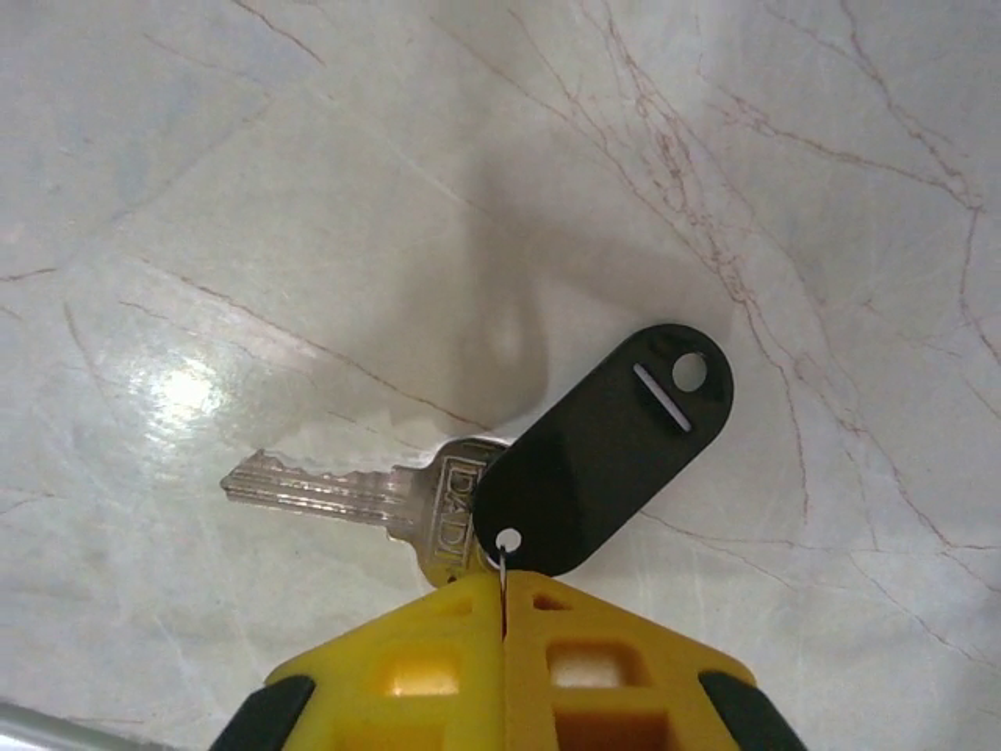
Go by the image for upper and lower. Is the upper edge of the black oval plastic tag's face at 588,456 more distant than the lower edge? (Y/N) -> N
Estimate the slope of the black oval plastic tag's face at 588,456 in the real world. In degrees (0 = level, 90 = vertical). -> 4 degrees
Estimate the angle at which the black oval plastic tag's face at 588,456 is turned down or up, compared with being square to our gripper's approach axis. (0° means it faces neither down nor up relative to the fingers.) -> 10 degrees up
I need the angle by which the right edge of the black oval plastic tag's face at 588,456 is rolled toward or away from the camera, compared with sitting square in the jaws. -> 4 degrees away
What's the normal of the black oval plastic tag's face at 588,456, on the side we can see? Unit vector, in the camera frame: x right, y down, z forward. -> (0.07, 0.27, -0.96)
